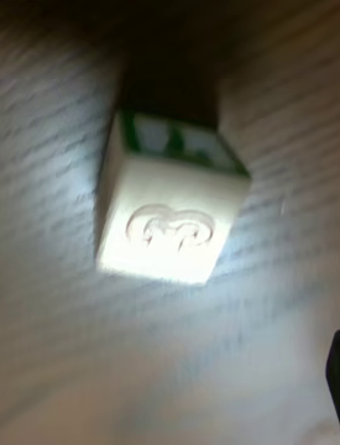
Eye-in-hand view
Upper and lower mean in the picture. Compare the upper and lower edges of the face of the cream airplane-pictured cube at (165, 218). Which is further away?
the lower edge

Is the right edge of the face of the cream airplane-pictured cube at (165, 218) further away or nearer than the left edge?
further away

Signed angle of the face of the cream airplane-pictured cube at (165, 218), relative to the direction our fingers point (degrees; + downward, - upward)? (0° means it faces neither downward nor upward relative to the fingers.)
7

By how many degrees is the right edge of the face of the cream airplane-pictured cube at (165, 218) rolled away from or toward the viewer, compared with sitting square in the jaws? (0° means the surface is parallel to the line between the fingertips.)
3 degrees away from the viewer

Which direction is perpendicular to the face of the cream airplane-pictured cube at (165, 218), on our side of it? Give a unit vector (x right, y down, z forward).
[0.13, 0.53, -0.84]

